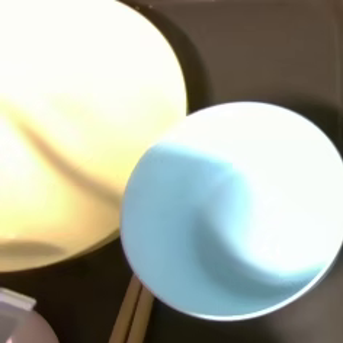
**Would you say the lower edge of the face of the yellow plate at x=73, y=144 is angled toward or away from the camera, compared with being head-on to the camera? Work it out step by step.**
Normal (right, down, forward): x=-0.47, y=-0.35, z=-0.81
Result: toward

